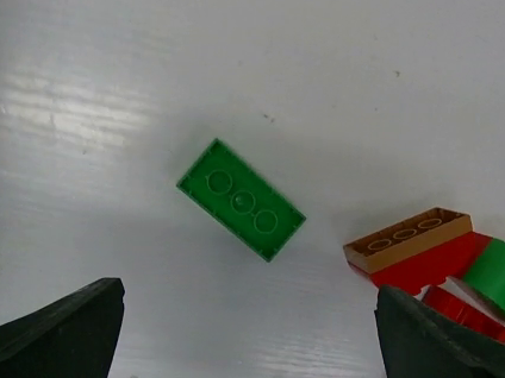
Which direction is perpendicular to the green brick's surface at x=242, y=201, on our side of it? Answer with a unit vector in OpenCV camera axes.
x=0.22, y=0.08, z=-0.97

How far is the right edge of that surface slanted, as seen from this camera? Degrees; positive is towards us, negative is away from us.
-12

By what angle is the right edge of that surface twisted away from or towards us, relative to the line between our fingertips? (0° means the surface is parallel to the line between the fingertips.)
Away from us by 15 deg

